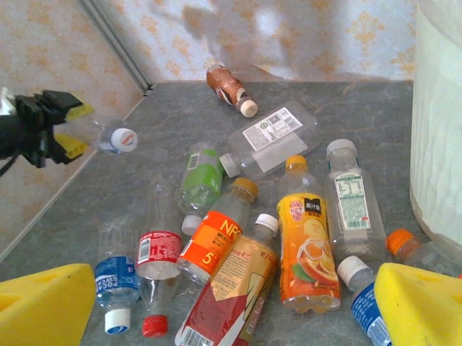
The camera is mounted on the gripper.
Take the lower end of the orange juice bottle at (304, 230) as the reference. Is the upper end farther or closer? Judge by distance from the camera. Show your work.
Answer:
Ends: upper (297, 156); lower (312, 313)
Axis, lower to upper (right, down, forward): x=0.08, y=-0.77, z=0.64
Result: farther
